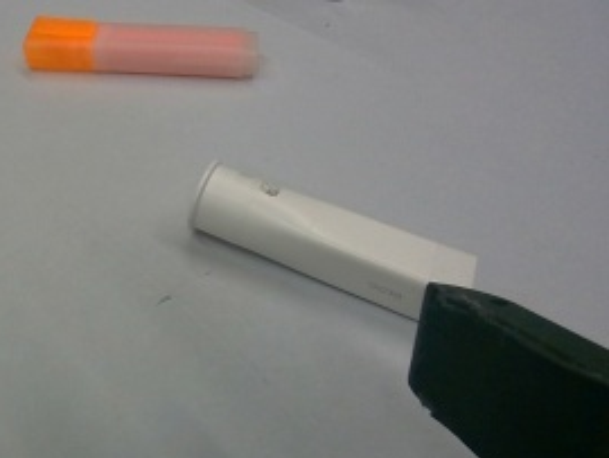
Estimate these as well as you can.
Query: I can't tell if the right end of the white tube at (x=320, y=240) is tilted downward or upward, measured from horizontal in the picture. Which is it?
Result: downward
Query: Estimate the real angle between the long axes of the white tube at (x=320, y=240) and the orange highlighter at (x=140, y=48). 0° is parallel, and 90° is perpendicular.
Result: 21 deg
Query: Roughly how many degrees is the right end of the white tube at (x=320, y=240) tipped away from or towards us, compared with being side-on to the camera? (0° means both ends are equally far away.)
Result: 4 deg away from us
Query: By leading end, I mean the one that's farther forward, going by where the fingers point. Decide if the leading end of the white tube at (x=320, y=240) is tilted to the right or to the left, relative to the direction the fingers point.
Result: to the left
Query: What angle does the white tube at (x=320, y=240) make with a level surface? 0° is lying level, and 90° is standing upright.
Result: 3 deg
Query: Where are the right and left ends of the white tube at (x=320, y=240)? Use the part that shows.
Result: (x=465, y=297) and (x=198, y=191)
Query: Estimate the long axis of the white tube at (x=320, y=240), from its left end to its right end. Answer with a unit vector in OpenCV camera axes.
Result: x=0.92, y=0.39, z=0.03
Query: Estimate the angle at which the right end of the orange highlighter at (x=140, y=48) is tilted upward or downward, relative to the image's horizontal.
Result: 2 deg downward
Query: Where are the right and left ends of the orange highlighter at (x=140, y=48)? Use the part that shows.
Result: (x=258, y=54) and (x=23, y=44)
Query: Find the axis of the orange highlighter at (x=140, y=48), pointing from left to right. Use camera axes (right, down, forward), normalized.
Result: x=0.97, y=0.10, z=0.23
